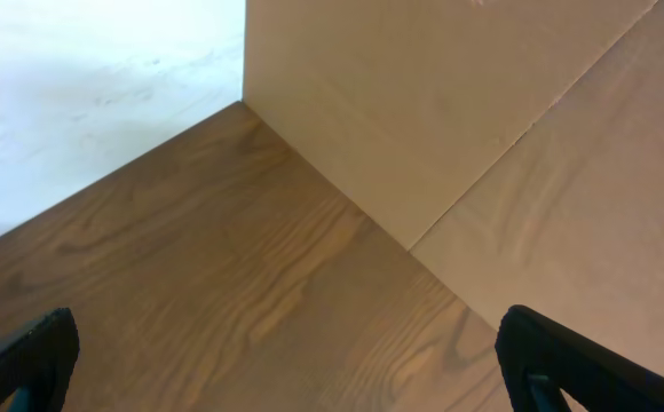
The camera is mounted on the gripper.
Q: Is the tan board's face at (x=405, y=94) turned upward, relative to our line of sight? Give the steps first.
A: Normal (right, down, forward): [-0.67, 0.55, -0.49]
Result: no
